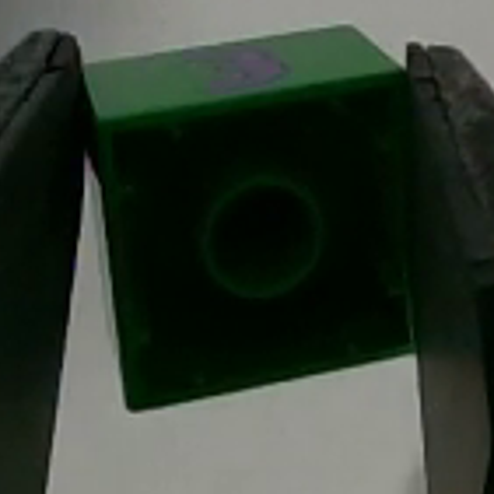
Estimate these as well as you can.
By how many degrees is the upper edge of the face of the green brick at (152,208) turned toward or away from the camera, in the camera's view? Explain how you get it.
Normal (right, down, forward): x=0.23, y=0.40, z=-0.89
Result: 22 degrees toward
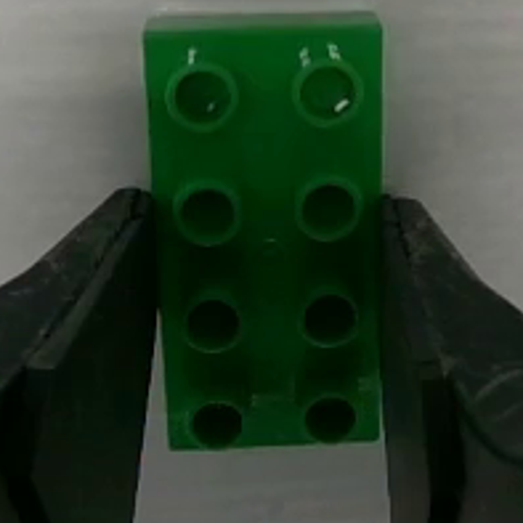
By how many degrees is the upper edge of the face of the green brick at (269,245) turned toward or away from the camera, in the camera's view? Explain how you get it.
Normal (right, down, forward): x=-0.01, y=0.41, z=-0.91
Result: 23 degrees toward
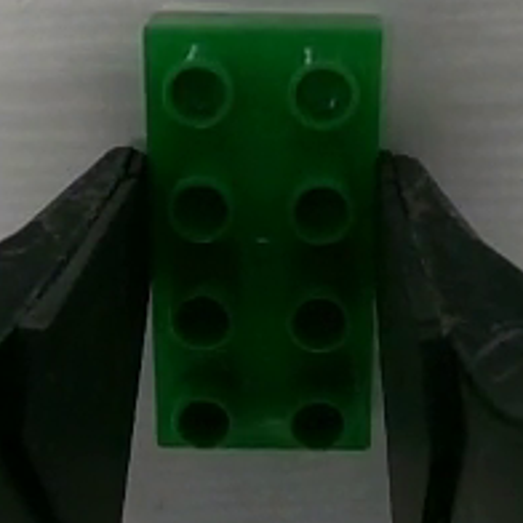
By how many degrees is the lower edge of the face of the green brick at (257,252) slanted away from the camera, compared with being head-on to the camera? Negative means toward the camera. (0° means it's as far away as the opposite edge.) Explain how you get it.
Normal (right, down, forward): x=-0.08, y=0.38, z=-0.92
Result: 22
